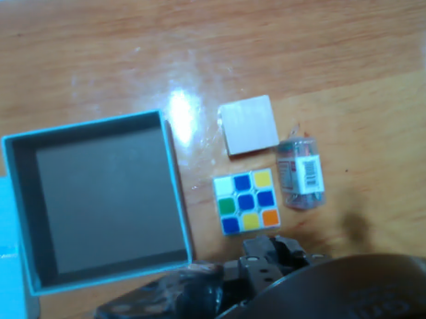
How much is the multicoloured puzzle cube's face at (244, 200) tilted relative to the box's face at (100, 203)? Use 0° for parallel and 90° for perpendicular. 4°
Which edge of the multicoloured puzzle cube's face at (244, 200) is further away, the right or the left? right
